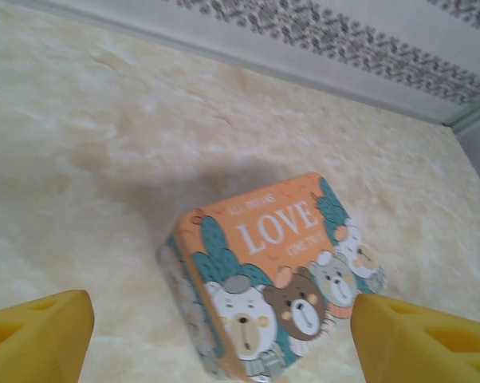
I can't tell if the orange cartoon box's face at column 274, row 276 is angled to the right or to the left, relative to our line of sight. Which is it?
to the right
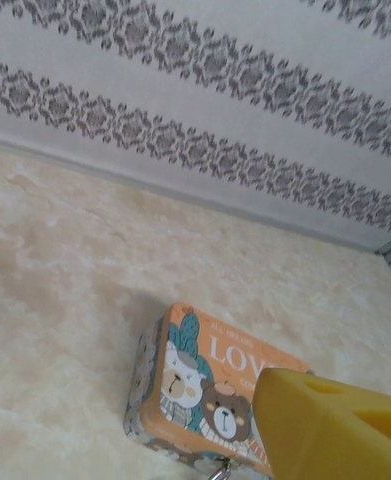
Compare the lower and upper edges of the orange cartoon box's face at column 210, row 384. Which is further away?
the upper edge
